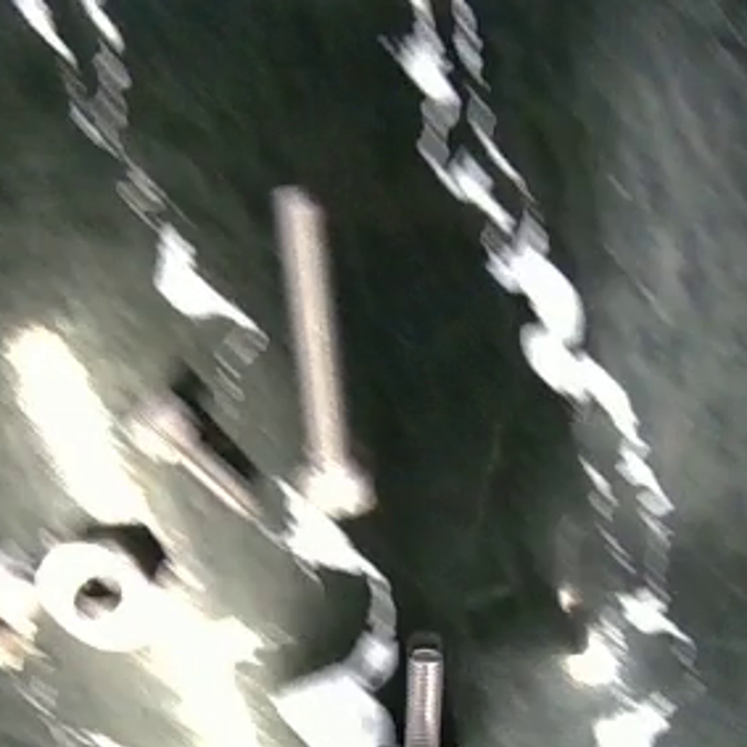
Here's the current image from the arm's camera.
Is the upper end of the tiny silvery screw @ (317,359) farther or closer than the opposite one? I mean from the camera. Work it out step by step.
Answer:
Ends: upper (296,187); lower (336,518)
Axis, lower to upper (right, down, forward): [-0.09, -0.98, -0.18]
Result: Closer
